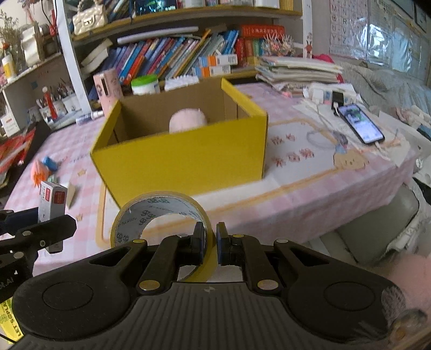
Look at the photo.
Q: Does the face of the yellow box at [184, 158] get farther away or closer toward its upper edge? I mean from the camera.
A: Closer.
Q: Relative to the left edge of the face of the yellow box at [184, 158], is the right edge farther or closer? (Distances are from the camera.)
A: Farther.
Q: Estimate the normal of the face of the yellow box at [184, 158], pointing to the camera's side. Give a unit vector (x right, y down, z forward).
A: x=0.24, y=0.65, z=-0.72
